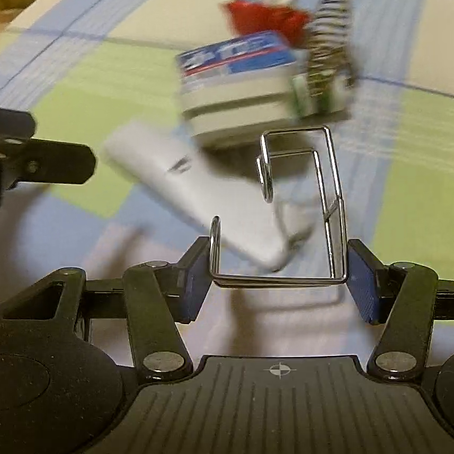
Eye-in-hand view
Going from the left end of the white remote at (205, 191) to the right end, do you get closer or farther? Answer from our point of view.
closer
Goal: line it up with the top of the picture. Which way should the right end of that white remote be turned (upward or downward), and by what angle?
turn it 35° upward
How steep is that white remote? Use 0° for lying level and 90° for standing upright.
5°
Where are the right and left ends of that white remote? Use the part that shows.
(297, 253) and (115, 125)
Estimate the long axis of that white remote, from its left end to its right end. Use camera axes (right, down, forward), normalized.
x=0.76, y=0.54, z=-0.37
